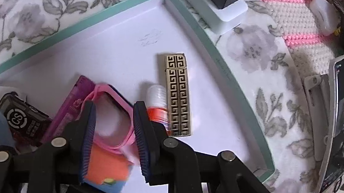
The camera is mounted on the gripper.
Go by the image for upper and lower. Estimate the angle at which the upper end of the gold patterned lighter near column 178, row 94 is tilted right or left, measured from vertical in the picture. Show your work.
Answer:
Ends: upper column 175, row 53; lower column 179, row 136
Result: left by 2°
